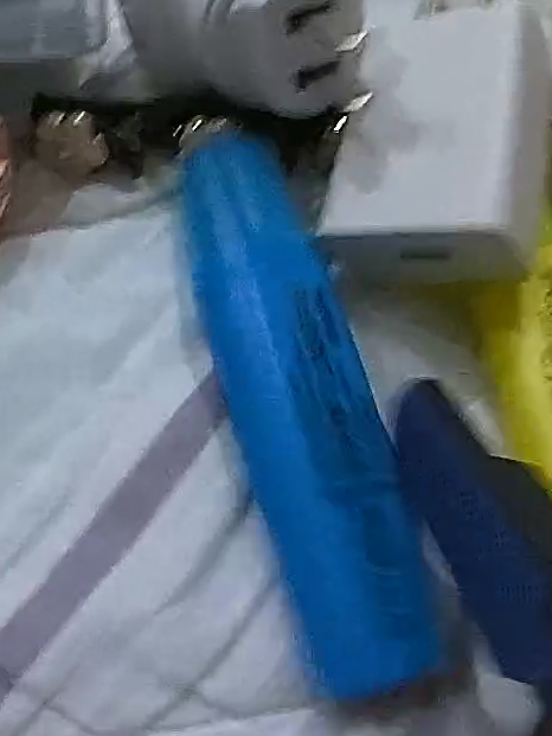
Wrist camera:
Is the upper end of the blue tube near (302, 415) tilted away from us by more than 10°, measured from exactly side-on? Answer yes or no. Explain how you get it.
Ends: upper (204, 137); lower (387, 691)
Axis, lower to upper (right, down, forward): x=-0.29, y=-0.87, z=0.40
Result: Yes

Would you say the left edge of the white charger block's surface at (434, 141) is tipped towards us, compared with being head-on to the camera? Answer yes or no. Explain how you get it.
Normal (right, down, forward): x=-0.49, y=-0.33, z=-0.81
Result: No

